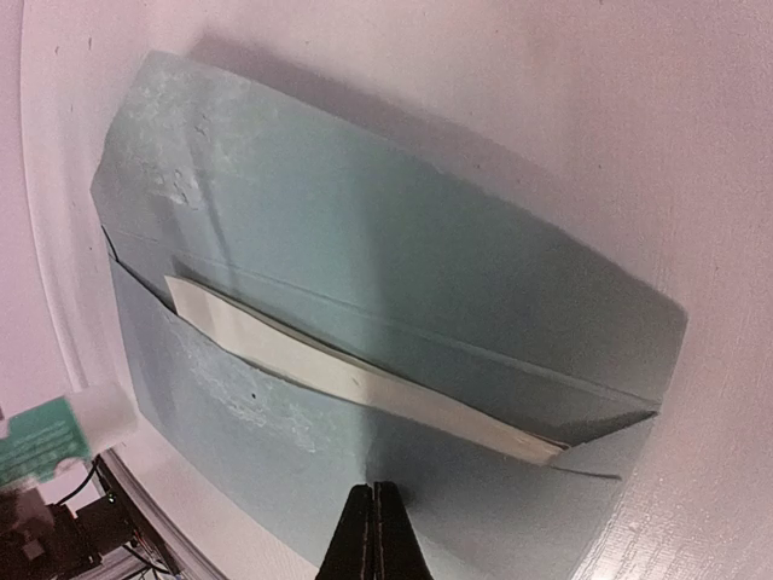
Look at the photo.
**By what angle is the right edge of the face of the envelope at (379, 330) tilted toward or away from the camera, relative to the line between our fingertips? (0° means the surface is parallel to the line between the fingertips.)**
toward by 37°

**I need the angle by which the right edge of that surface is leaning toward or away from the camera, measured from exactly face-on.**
toward by 39°

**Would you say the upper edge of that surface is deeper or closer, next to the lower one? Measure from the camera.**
closer

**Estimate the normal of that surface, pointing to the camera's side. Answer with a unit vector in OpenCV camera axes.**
x=-0.58, y=0.28, z=-0.77

